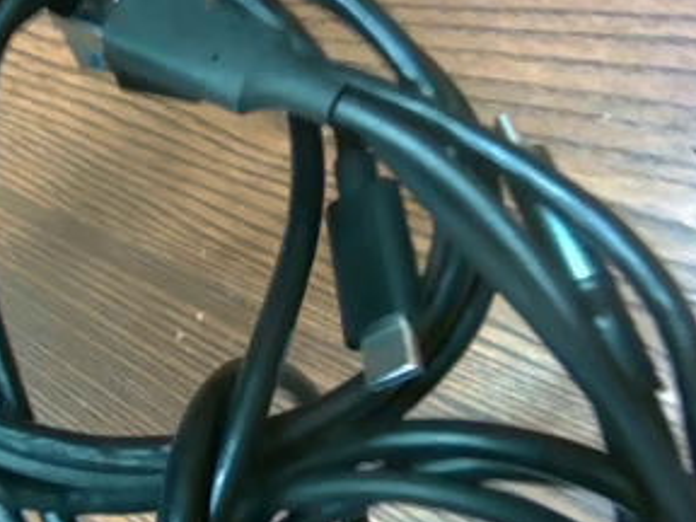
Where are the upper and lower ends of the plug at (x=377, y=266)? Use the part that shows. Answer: (x=357, y=145) and (x=396, y=387)
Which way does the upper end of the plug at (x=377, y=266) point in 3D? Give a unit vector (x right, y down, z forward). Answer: x=-0.13, y=-0.90, z=0.41
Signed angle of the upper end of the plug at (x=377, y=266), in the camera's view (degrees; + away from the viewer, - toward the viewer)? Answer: 24
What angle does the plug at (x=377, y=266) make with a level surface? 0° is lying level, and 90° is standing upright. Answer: 8 deg
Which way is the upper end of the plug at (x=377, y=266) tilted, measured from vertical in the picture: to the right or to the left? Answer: to the left
